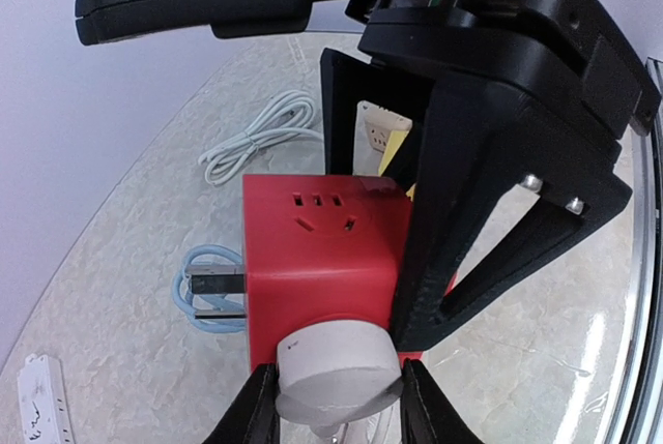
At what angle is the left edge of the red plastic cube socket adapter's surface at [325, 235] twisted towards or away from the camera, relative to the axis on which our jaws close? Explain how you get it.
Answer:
Normal (right, down, forward): [0.10, -0.79, -0.60]
Line between the fingertips: [1.00, -0.02, -0.01]
Result: 7 degrees towards the camera
